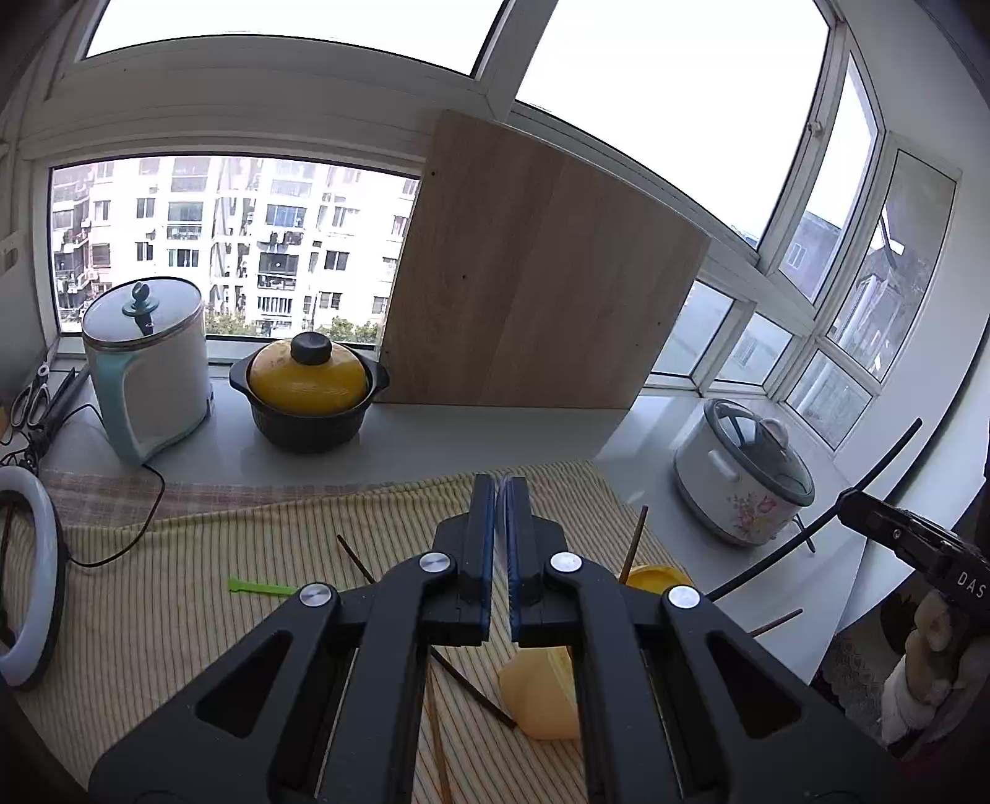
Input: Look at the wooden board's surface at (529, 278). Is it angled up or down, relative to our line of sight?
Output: down
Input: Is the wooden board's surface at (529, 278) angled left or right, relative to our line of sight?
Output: right
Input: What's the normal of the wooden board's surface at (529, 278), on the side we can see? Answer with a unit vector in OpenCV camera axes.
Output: x=0.39, y=0.58, z=-0.72
